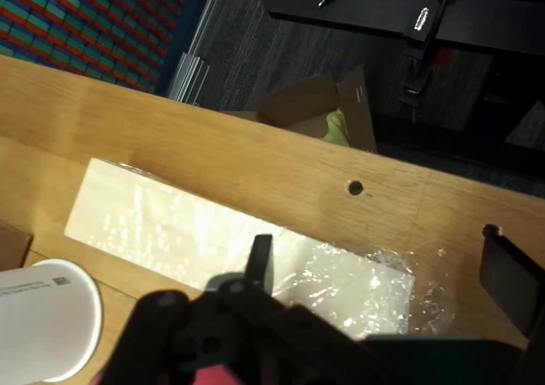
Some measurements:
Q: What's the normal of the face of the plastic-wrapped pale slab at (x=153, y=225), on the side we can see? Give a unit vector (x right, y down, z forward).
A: (-0.23, -0.03, -0.97)
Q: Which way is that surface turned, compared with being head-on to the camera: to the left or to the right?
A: Left
